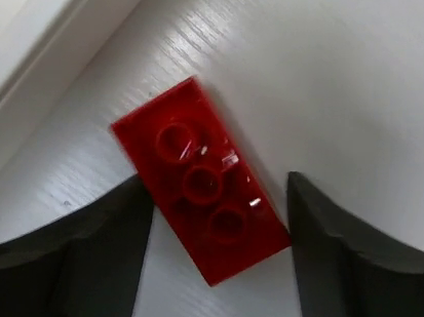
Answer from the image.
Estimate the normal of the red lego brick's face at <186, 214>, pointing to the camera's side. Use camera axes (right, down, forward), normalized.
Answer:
[-0.06, 0.27, -0.96]
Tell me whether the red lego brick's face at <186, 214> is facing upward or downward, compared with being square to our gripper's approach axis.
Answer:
Up
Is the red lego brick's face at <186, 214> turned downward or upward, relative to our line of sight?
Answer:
Down
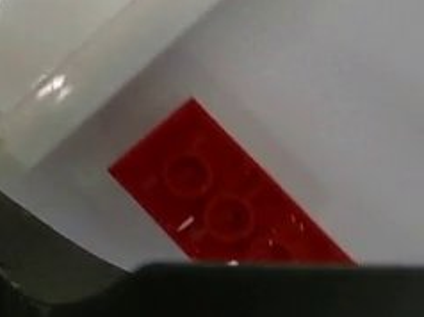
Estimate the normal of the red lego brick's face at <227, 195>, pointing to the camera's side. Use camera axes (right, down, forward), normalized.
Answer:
[0.25, 0.16, -0.95]
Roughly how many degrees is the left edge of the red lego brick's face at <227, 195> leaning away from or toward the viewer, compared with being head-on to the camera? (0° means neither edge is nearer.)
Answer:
16° toward
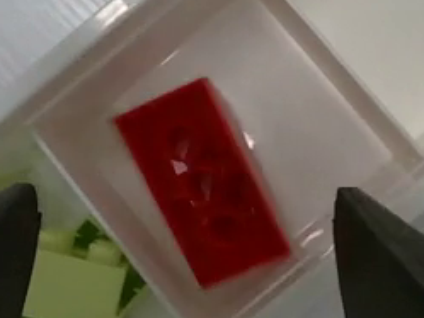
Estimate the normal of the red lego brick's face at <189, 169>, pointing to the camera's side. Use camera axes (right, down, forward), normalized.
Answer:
[-0.17, -0.11, -0.98]
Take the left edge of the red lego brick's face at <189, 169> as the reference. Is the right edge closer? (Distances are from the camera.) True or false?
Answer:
True
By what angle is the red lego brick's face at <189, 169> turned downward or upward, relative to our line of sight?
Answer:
6° up
